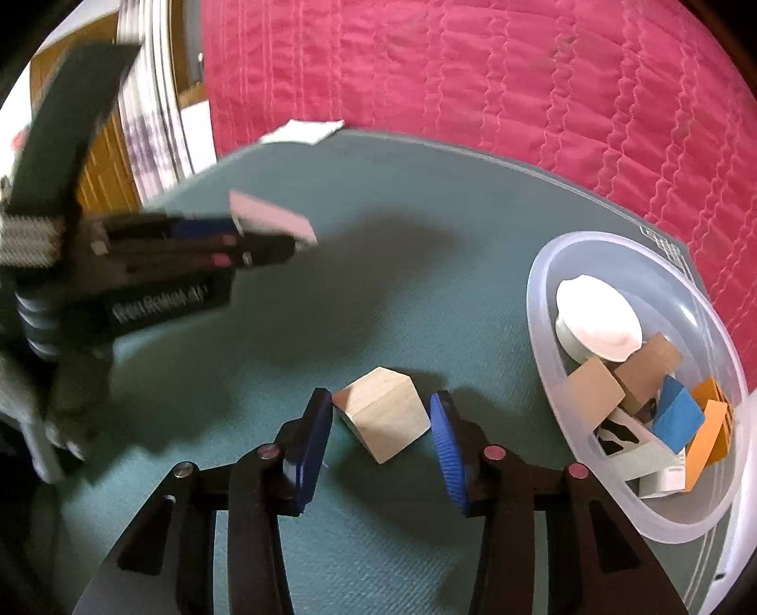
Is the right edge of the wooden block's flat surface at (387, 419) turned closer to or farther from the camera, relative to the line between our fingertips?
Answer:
Farther.
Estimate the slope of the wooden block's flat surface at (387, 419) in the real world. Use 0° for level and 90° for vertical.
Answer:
45 deg.
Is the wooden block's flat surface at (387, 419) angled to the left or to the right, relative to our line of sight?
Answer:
Right.
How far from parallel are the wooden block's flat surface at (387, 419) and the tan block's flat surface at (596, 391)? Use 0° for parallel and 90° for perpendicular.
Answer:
45 deg.
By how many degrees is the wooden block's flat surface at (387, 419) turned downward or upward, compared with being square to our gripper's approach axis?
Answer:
Up by 15 deg.
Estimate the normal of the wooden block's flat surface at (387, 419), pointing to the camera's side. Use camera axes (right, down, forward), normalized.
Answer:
x=0.37, y=-0.03, z=-0.93
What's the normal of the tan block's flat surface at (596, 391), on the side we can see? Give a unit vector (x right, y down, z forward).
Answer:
x=-0.06, y=-0.64, z=-0.76
